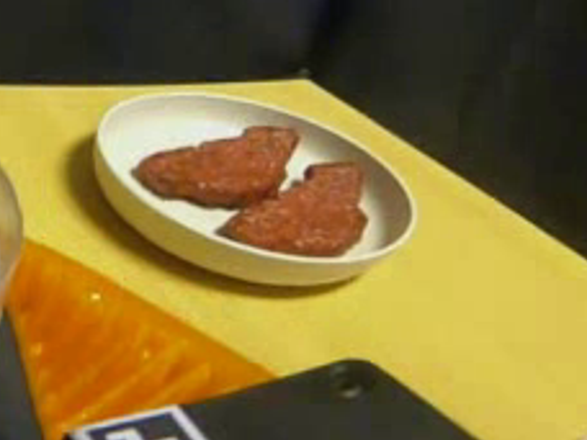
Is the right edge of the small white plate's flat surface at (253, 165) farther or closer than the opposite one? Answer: farther
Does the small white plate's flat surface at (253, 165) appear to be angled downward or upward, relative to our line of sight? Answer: up
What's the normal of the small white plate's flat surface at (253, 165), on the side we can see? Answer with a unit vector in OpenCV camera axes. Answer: x=0.36, y=-0.78, z=-0.52
